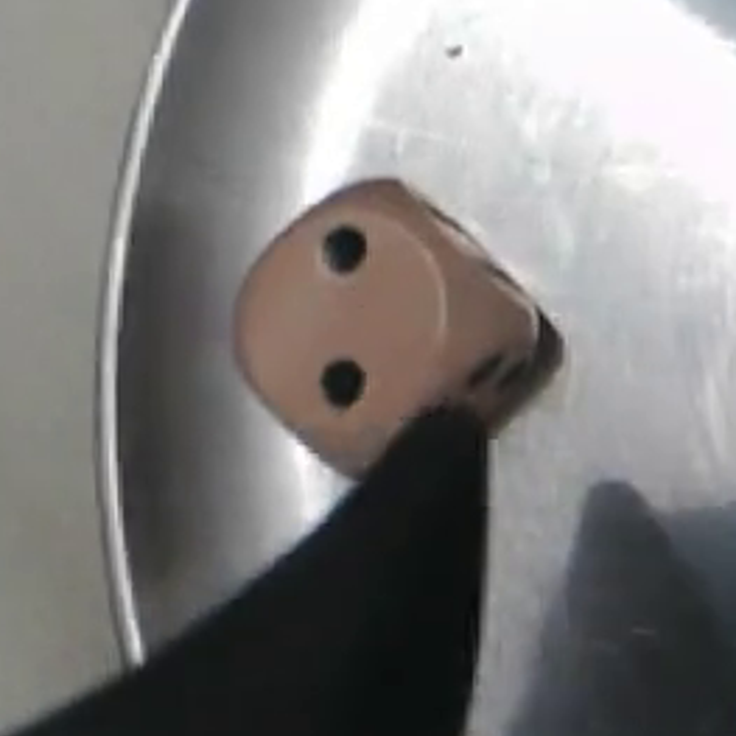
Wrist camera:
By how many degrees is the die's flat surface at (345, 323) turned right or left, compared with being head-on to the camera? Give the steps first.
Normal (right, down, forward): (-0.38, -0.10, -0.92)
Result: 23 degrees left.
